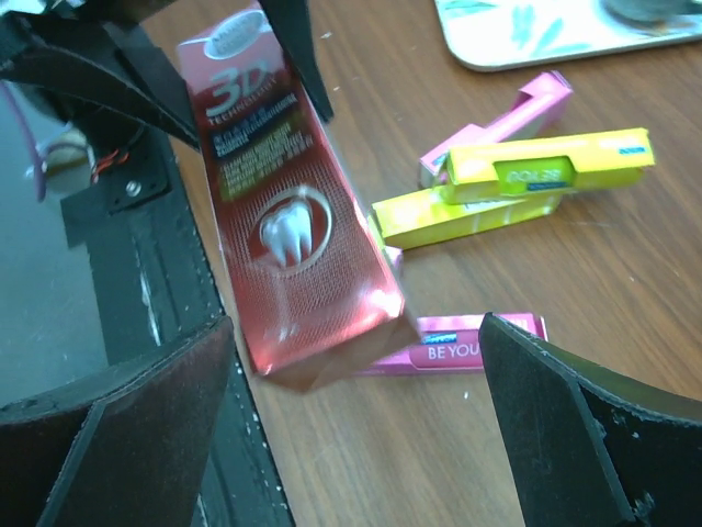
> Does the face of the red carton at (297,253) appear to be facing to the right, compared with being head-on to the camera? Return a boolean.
false
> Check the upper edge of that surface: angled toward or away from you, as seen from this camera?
away
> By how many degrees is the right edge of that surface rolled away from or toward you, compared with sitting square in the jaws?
toward by 20 degrees
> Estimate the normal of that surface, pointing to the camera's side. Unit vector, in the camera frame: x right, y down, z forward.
(-0.36, -0.39, -0.85)
